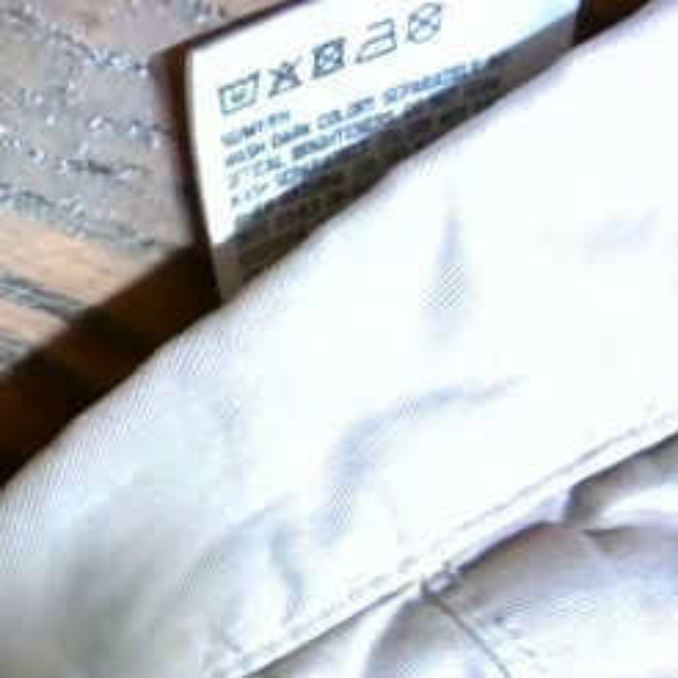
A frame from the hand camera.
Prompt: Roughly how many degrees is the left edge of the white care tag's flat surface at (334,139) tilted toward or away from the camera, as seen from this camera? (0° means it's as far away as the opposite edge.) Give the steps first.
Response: Normal (right, down, forward): (0.53, 0.19, -0.82)
Result: Toward by 32°.

